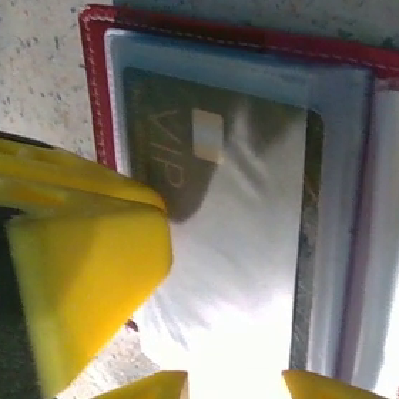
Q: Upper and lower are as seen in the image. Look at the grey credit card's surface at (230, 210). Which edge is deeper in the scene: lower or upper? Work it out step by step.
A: Normal (right, down, forward): (-0.69, 0.37, -0.62)
Result: the lower edge
